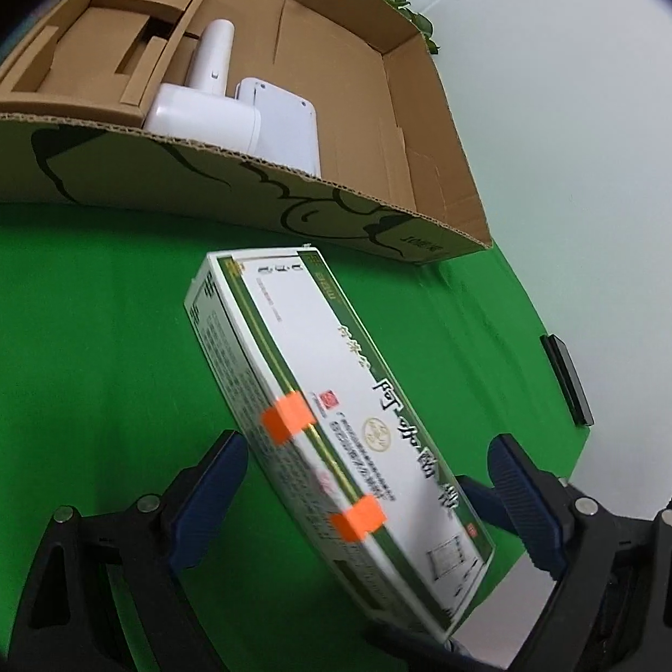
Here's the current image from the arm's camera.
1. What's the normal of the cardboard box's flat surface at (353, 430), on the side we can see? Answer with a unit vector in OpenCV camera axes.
[0.54, -0.45, -0.71]
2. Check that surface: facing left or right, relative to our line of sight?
Right
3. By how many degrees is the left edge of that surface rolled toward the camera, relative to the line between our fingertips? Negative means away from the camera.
36
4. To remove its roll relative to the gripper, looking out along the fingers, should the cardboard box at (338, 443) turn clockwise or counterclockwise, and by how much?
Turn it clockwise by 32 deg
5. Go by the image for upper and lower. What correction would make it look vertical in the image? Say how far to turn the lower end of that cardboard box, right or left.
Turn it left by 30 deg
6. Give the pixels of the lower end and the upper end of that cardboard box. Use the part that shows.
(462, 629) and (234, 241)
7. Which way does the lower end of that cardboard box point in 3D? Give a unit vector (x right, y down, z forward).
[0.48, 0.86, -0.19]
